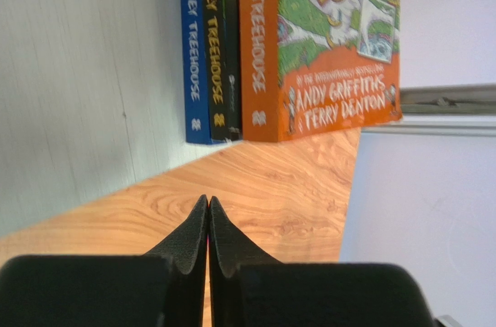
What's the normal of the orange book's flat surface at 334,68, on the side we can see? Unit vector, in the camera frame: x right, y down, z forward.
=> (0.56, 0.07, -0.83)
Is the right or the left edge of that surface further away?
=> Right.
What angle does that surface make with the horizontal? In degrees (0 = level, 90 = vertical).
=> 24 degrees.
